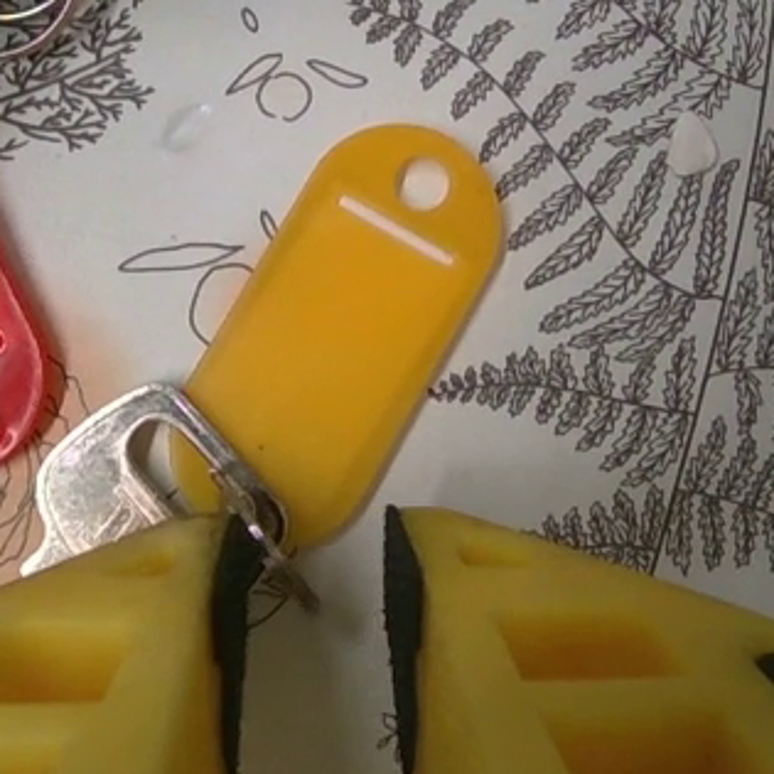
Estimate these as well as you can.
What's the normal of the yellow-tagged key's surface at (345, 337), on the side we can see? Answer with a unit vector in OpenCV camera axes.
[0.11, 0.03, -0.99]
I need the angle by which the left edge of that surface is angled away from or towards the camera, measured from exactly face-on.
Towards the camera by 4°.
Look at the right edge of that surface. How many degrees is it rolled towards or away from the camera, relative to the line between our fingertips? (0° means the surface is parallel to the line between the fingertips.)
Away from the camera by 2°.
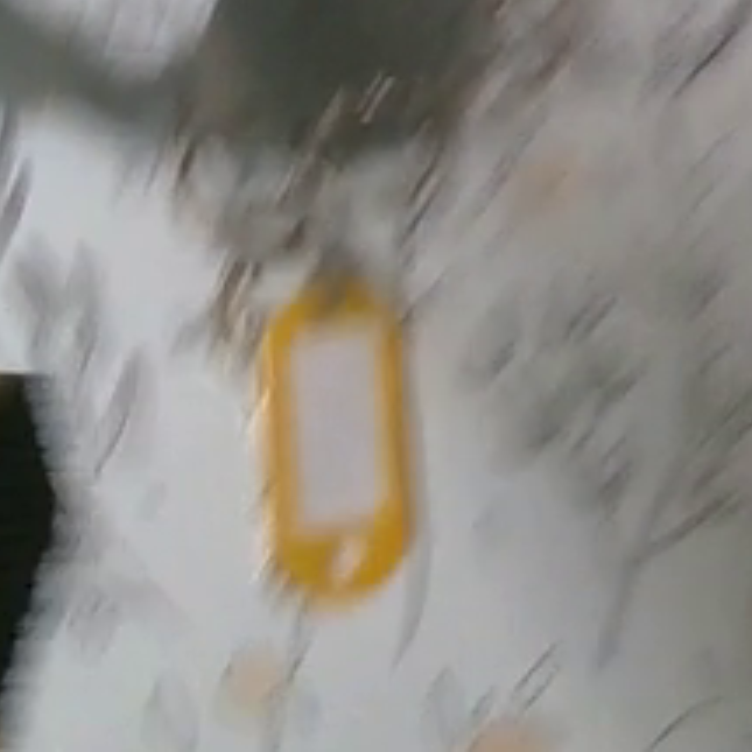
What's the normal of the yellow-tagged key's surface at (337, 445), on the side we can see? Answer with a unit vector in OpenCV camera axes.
[0.07, 0.09, -0.99]
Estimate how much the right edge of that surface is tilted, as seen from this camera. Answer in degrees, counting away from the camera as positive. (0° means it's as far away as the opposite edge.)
3
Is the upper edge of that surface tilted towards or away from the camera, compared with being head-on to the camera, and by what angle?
Towards the camera by 8°.
